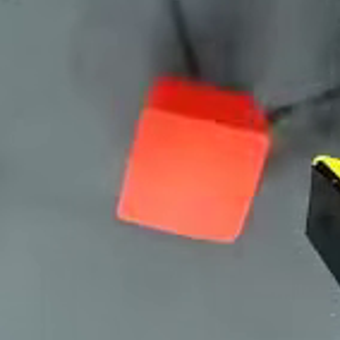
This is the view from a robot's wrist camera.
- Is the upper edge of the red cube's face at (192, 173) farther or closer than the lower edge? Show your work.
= Normal (right, down, forward): x=-0.05, y=0.41, z=-0.91
Result: Closer
